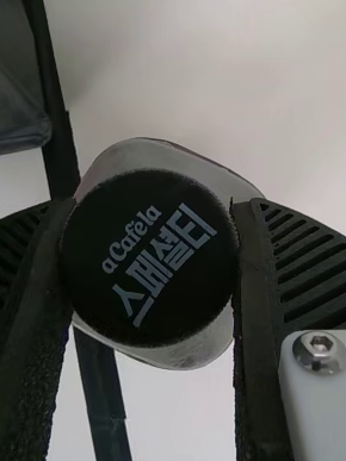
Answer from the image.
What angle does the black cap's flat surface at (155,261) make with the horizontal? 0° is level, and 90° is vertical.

12 degrees.

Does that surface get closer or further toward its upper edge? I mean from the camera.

Closer.

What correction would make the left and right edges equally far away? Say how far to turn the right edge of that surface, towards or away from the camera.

Turn it 5 degrees away from the camera.

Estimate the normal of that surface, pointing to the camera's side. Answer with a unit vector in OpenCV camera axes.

(-0.05, 0.09, -0.99)

